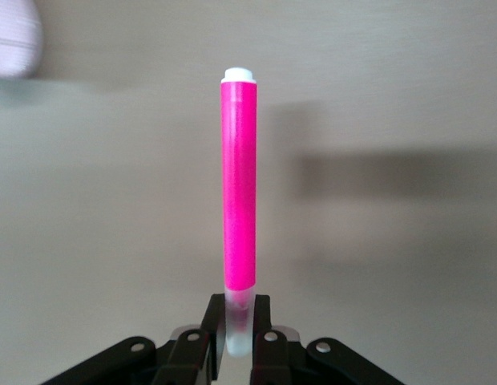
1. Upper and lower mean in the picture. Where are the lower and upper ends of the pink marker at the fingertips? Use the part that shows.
(240,355) and (238,67)
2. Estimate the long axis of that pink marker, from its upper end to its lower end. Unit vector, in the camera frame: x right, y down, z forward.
x=0.00, y=0.97, z=0.26
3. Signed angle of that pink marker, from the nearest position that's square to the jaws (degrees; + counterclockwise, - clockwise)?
-2
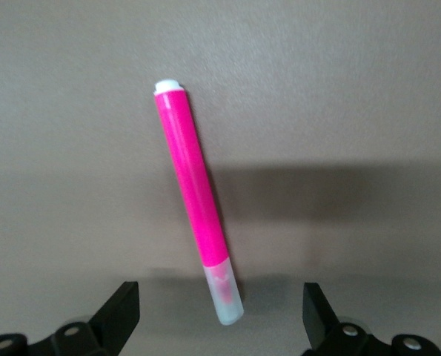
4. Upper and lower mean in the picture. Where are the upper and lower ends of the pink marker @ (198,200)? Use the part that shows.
(166,79) and (232,323)
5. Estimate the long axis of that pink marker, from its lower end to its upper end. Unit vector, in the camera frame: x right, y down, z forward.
x=-0.24, y=-0.95, z=-0.18
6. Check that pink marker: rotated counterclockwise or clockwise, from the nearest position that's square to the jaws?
CCW
